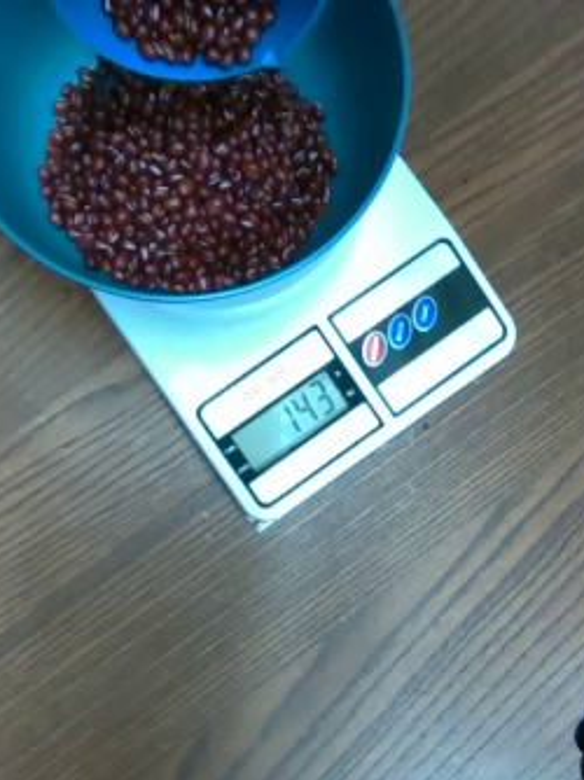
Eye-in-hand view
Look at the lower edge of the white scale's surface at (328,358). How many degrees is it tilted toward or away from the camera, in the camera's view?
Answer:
toward the camera by 5°
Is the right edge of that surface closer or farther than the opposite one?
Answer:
farther
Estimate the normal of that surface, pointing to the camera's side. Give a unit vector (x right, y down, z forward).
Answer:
x=0.15, y=-0.04, z=-0.99
